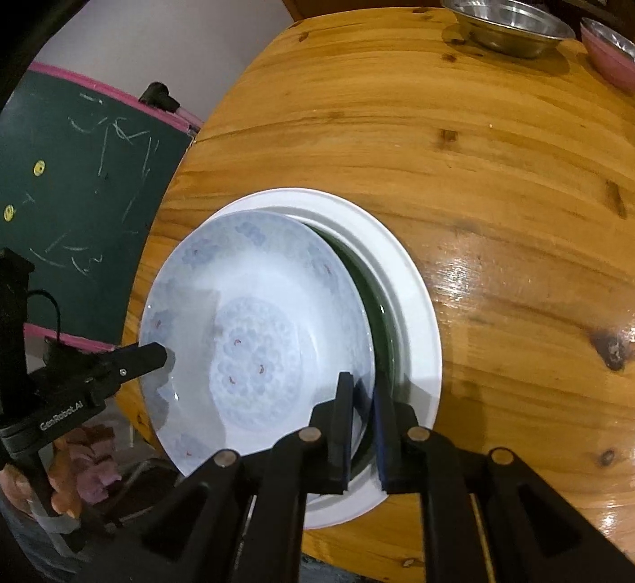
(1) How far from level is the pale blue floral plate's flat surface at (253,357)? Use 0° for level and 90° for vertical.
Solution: 4 degrees
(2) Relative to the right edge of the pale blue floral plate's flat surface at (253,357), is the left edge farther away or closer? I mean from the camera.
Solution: Farther away
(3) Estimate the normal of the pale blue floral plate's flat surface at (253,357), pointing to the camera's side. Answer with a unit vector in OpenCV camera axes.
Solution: (-0.40, -0.15, -0.91)
